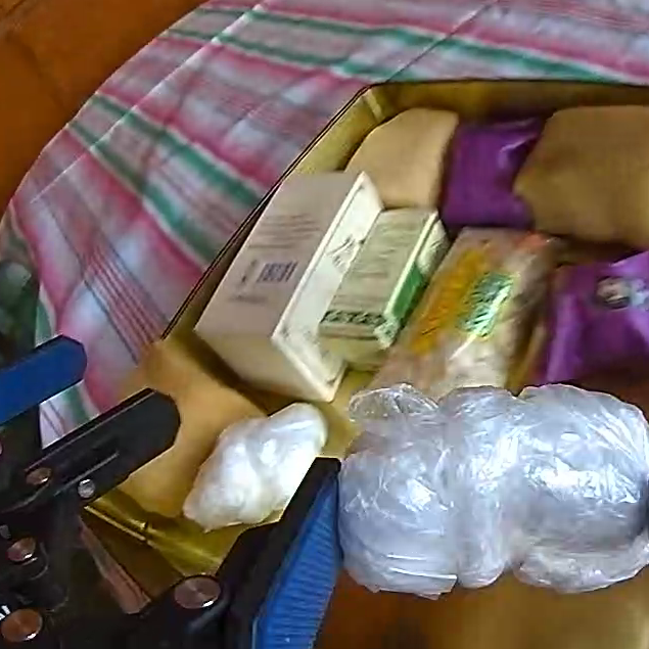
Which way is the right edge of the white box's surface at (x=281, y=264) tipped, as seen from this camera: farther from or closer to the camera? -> Closer
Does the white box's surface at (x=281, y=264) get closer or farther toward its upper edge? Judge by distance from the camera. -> Farther
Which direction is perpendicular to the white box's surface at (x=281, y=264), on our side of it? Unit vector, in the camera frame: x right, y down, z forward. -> x=-0.47, y=-0.57, z=-0.67
